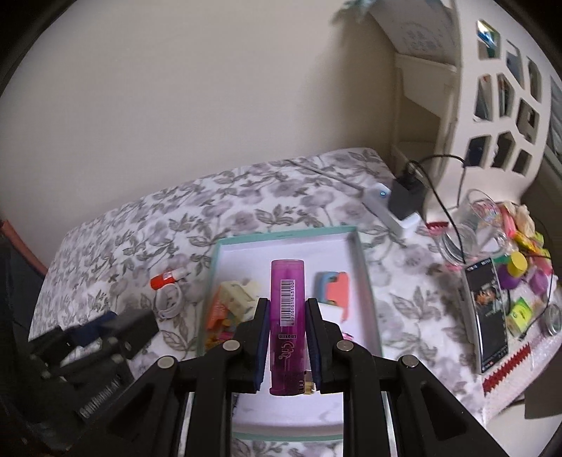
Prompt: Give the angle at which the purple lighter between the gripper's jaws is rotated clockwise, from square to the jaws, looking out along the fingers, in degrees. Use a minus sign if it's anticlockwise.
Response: -2

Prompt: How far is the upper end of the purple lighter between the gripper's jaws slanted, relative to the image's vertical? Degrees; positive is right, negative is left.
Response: -2

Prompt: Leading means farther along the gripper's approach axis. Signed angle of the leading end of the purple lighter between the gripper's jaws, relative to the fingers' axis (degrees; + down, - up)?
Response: -56

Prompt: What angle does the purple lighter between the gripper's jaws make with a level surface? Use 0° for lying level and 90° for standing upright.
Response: 18°

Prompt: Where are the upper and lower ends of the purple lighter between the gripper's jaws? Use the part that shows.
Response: x=286, y=259 and x=289, y=395

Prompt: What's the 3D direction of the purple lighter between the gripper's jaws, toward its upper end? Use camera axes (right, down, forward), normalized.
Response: [-0.02, -0.91, 0.41]

